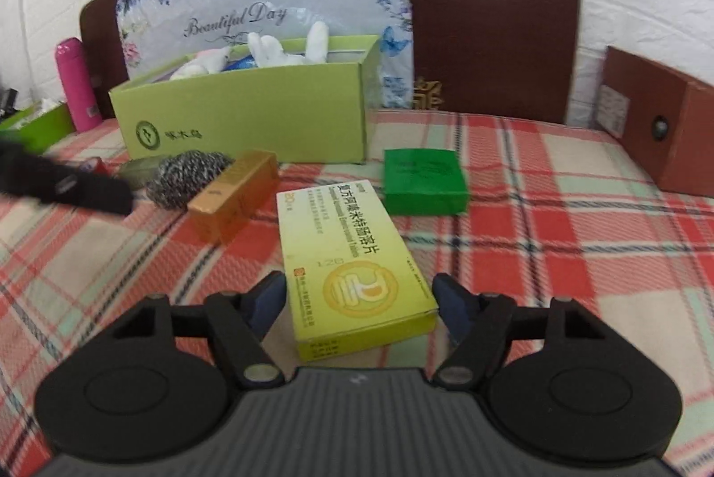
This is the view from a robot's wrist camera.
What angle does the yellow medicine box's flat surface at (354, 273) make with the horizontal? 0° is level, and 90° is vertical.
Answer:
1°.
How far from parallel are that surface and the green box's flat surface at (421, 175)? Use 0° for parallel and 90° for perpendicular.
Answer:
1°.
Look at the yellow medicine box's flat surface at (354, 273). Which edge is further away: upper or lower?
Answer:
The upper edge.
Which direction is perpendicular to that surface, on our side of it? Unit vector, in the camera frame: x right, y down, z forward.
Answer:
(-0.04, -0.71, -0.71)
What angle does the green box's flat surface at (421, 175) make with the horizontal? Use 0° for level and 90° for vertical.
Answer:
2°.
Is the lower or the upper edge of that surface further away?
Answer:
The upper edge.
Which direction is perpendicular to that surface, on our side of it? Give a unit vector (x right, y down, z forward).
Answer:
(-0.04, -0.70, -0.72)
